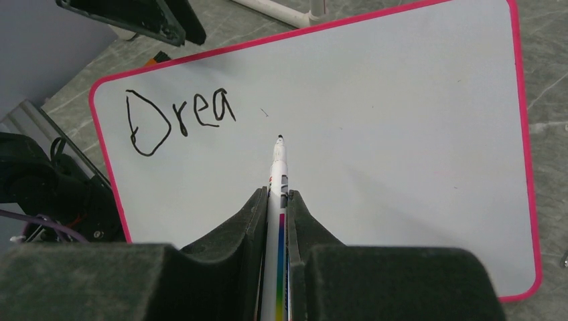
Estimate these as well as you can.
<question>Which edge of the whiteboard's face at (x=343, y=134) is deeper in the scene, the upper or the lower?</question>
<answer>lower</answer>
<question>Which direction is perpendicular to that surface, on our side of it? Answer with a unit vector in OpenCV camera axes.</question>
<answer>(-0.12, 0.31, -0.94)</answer>
